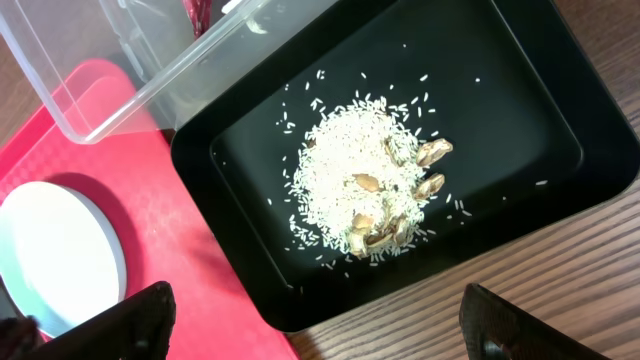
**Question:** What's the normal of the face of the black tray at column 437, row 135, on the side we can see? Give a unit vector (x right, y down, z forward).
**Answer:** x=-0.27, y=0.14, z=-0.95

